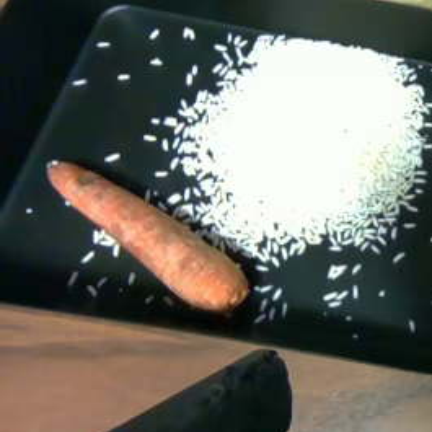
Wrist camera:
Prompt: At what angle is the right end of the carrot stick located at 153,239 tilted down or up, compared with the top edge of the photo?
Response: 36° down

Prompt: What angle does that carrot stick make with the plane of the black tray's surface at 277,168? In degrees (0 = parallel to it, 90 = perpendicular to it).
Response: 6°

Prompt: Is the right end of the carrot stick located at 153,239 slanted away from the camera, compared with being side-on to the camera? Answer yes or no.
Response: no

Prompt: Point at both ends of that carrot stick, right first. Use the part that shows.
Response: 240,302 and 51,165

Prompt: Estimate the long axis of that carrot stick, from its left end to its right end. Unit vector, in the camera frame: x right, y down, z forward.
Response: (0.64, 0.51, -0.56)

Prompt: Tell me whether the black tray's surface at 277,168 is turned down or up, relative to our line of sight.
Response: up

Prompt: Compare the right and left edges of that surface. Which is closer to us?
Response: right

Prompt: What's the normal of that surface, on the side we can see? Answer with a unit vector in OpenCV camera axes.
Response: (-0.39, -0.27, -0.88)

